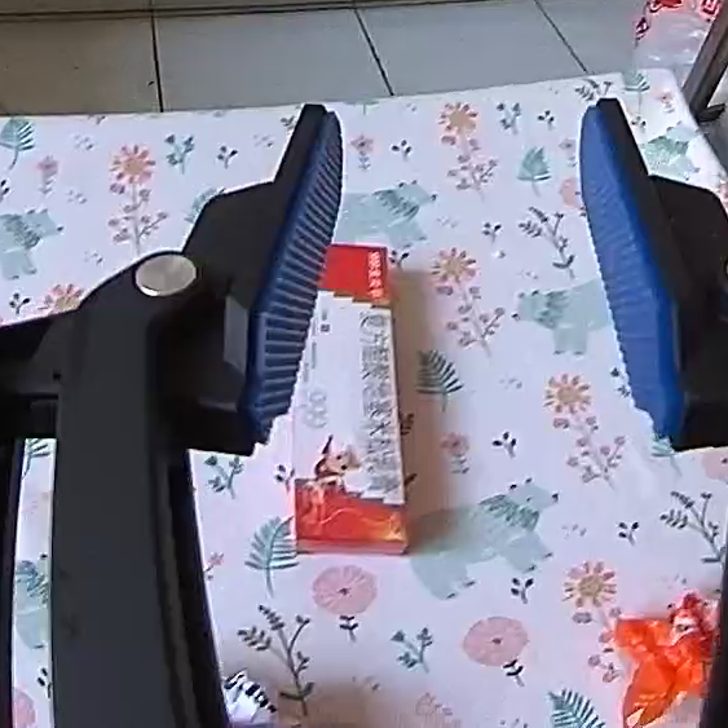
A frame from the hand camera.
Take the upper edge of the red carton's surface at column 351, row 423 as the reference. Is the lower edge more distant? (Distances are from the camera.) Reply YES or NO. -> NO
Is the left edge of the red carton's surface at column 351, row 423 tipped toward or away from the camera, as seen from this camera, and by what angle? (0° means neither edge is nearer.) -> toward by 7°
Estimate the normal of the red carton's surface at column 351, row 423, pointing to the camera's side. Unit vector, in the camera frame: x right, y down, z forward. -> [0.12, -0.45, -0.89]
